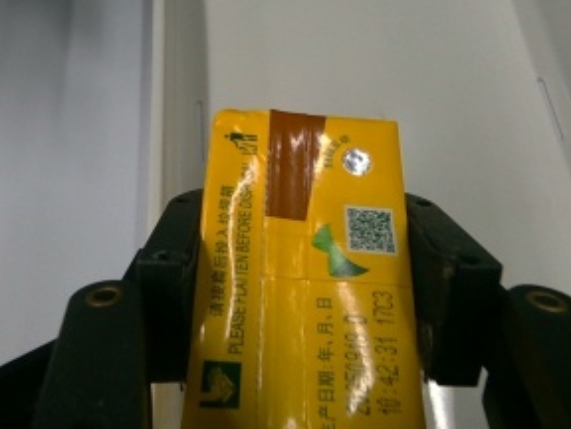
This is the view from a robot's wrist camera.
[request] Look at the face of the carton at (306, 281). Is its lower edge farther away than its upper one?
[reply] No
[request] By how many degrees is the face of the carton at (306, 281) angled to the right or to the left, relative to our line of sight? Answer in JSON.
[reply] {"direction": "right", "degrees": 8}
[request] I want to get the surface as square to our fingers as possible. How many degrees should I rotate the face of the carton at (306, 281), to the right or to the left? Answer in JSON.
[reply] {"turn": "left", "degrees": 1}
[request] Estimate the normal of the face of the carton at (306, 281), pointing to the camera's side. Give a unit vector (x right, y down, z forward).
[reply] [0.08, -0.36, -0.93]
